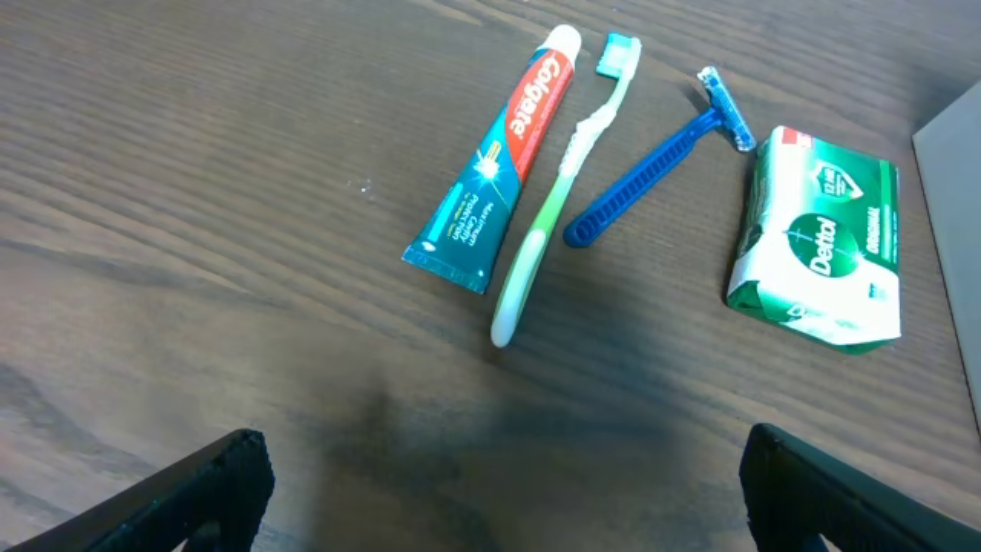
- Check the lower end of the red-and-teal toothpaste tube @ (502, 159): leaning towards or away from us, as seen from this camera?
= towards us
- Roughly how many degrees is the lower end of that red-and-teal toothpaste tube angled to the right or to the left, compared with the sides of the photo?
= to the left by 28°
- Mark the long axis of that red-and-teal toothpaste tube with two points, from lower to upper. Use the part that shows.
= (440, 279) and (572, 27)
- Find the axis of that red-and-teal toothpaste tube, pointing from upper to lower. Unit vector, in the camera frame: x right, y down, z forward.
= x=-0.41, y=0.85, z=-0.33
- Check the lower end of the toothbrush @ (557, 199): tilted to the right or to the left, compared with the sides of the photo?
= to the left
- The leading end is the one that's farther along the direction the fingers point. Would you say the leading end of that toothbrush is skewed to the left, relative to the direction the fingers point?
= no
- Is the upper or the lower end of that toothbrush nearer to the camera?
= the lower end
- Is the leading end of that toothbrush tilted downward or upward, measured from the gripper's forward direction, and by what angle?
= upward by 34°
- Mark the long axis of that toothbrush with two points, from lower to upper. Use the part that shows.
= (486, 341) and (638, 39)
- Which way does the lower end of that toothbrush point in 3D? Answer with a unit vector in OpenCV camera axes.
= x=-0.42, y=0.79, z=-0.45
